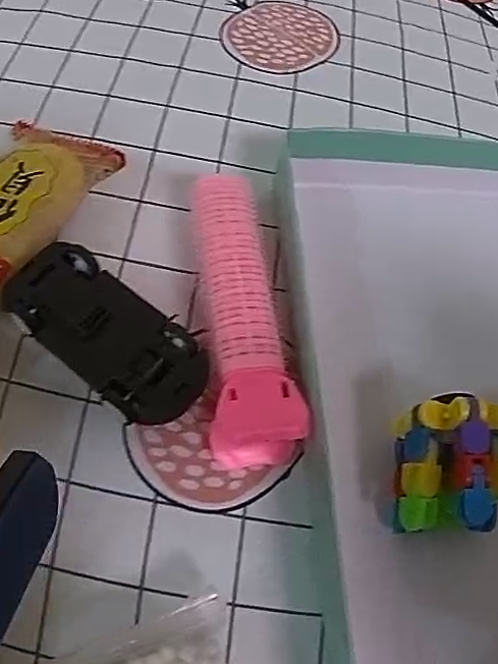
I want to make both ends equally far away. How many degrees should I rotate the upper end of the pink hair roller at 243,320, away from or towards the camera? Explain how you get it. Ends: upper 213,174; lower 275,465
Axis, lower to upper (right, down, forward): x=-0.19, y=-0.87, z=0.46
Result: turn it 31° towards the camera
